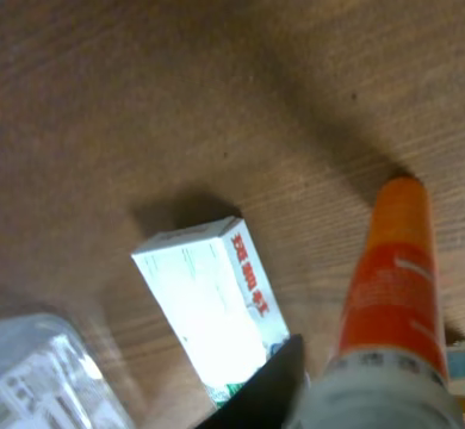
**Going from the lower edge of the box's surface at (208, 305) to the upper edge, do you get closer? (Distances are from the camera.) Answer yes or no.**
Yes.

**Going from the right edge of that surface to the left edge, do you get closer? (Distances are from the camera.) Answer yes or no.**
No.

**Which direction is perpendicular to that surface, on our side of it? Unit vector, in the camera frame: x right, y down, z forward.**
x=-0.43, y=0.34, z=-0.83

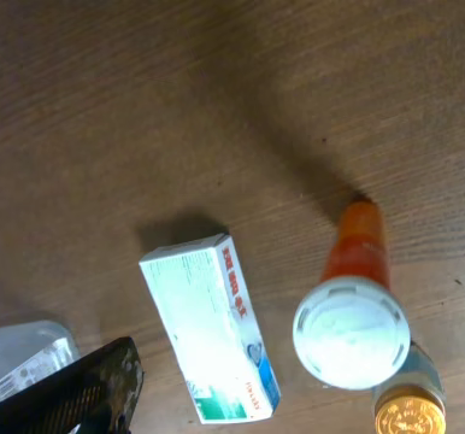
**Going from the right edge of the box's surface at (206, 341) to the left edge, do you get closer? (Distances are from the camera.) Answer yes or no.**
No.

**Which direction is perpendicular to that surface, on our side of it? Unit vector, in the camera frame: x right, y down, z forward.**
x=-0.35, y=0.24, z=-0.91

